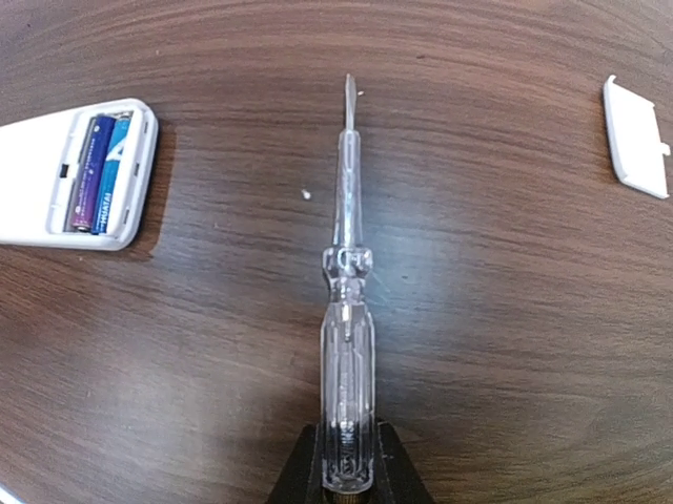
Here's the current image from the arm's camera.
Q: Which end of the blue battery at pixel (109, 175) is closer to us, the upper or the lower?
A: The lower end
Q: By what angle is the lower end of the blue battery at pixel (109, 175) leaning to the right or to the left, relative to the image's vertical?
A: 12° to the left
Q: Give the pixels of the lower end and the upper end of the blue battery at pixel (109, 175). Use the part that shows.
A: (98, 234) and (124, 117)
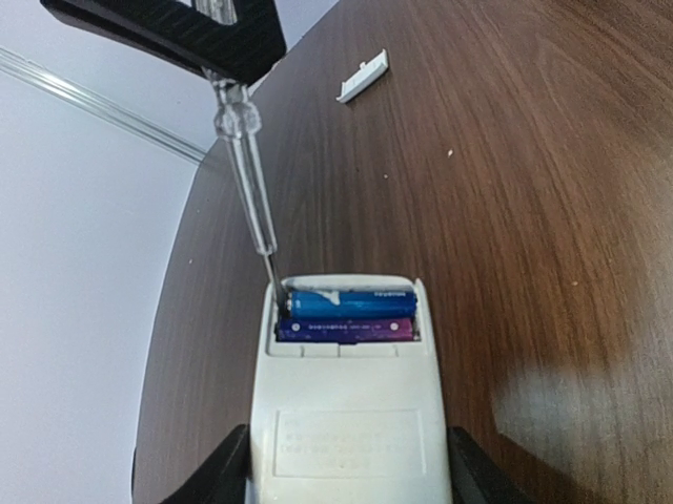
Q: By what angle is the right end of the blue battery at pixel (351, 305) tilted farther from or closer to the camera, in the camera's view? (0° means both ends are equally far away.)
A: 3° farther from the camera
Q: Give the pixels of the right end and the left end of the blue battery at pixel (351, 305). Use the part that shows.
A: (416, 302) and (287, 306)
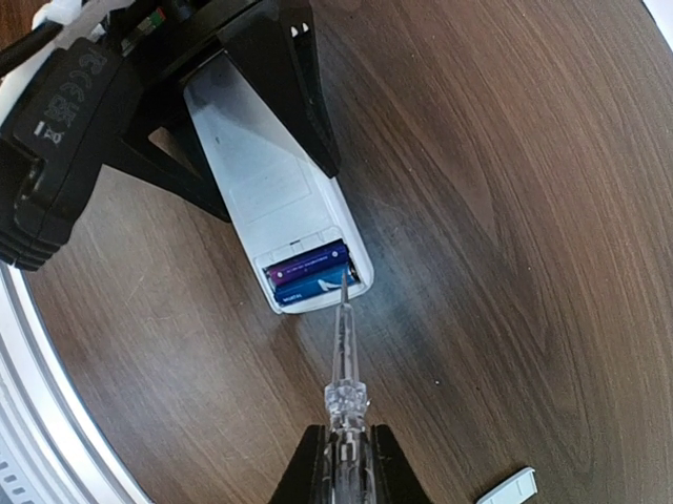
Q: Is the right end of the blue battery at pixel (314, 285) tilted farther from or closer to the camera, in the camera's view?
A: Closer to the camera
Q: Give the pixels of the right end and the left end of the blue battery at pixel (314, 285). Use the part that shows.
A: (352, 270) and (275, 299)
